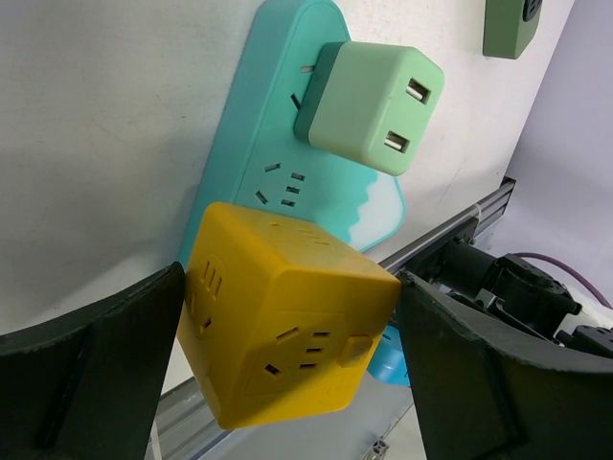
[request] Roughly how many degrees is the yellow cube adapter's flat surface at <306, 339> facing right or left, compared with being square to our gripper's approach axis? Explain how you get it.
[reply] Normal (right, down, forward): x=0.51, y=0.36, z=-0.78
Fingers: x=0.01, y=-0.77, z=0.64
Result: 34 degrees right
